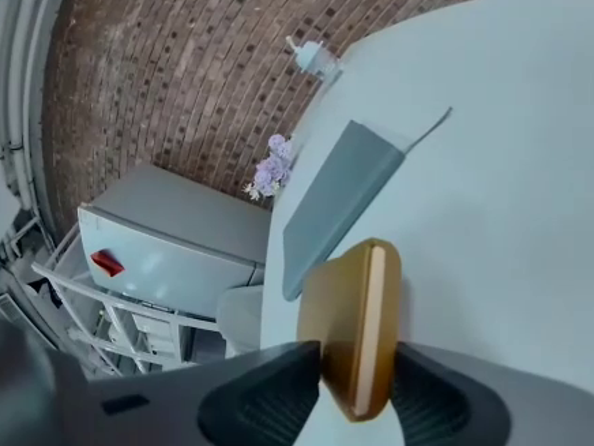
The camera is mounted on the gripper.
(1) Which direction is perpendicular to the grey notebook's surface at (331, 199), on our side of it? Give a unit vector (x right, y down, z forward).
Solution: (-0.89, -0.34, -0.30)
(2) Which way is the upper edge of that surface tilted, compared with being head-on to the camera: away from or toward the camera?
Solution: Away
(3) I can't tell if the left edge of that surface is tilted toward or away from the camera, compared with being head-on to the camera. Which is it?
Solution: Away
